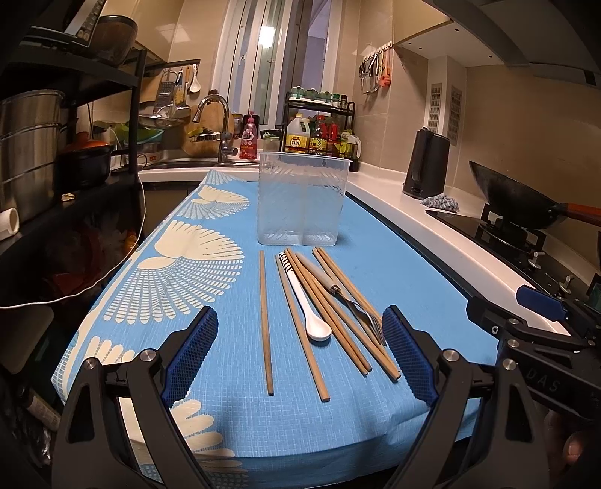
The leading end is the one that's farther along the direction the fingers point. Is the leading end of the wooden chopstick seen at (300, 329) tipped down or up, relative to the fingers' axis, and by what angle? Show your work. Ends: upper (276, 255); lower (326, 402)
Axis, lower to upper (right, down, forward): (-0.23, -0.42, 0.88)
Fingers: (-0.01, -0.26, 0.96)
Result: 10 degrees up
